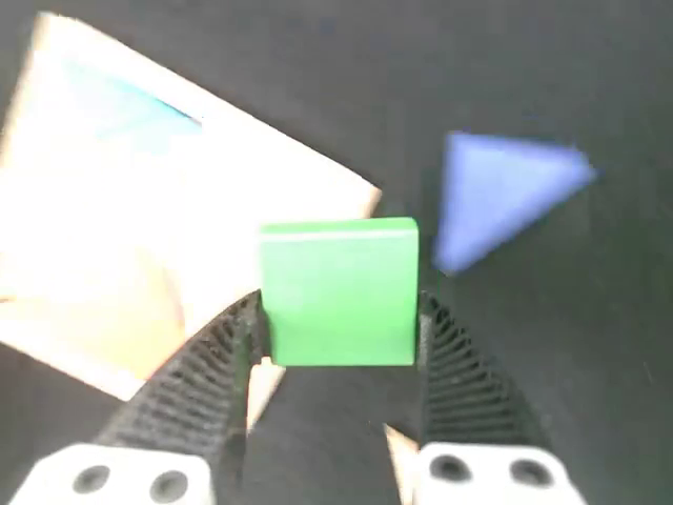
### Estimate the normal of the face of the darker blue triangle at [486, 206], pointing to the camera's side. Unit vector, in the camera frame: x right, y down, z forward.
[-0.08, 0.06, -0.99]

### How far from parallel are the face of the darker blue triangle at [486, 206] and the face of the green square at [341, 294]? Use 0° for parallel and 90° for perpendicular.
12 deg

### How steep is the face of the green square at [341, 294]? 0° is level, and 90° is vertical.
6 deg

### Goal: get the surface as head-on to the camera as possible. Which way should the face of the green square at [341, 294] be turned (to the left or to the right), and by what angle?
turn it right by 2 deg

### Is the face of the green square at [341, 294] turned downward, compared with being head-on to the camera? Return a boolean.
true

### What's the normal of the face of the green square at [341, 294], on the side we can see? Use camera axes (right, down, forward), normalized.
[-0.04, 0.27, -0.96]

